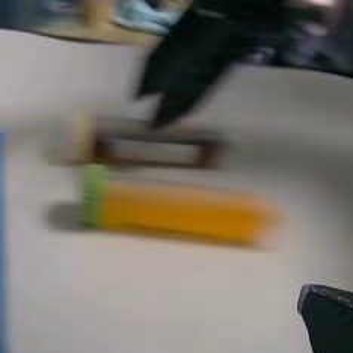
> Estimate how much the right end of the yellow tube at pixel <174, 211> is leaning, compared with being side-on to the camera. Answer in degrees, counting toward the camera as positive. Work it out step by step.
Ends: right <274, 224>; left <80, 199>
Axis, left to right (right, down, forward): [0.98, 0.14, 0.13]
Result: -8
